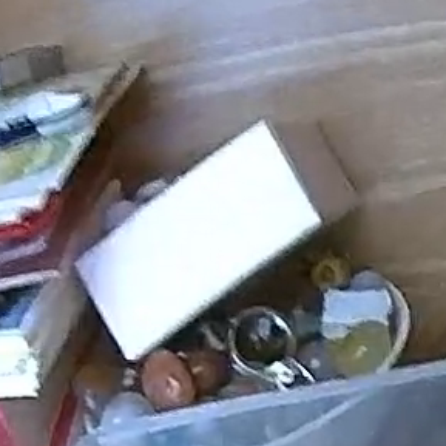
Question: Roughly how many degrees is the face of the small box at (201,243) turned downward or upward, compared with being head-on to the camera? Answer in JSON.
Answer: {"direction": "down", "degrees": 9}

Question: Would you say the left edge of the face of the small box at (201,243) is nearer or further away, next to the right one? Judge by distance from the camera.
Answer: Further away.

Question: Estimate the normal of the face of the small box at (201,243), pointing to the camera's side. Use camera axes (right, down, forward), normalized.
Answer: [-0.26, 0.14, -0.96]

